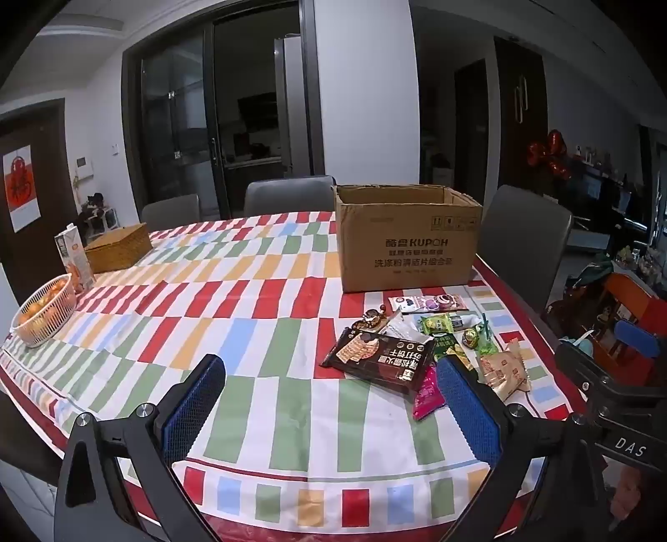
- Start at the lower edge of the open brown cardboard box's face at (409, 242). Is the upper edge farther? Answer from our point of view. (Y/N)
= N
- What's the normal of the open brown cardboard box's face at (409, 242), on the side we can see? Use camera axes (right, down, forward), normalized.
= x=0.02, y=0.52, z=-0.85
